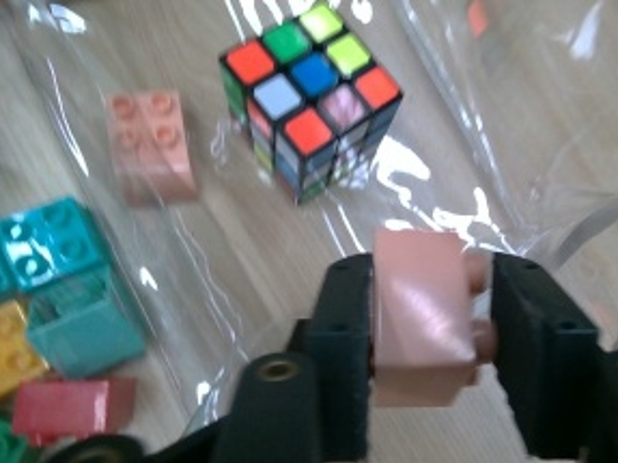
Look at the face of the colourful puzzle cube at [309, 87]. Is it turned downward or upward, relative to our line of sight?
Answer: Up.
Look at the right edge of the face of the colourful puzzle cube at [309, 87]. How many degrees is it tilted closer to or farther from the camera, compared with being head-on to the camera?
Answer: 5 deg farther.
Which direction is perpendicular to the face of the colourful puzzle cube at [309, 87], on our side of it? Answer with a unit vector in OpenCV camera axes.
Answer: x=0.05, y=-0.26, z=-0.97
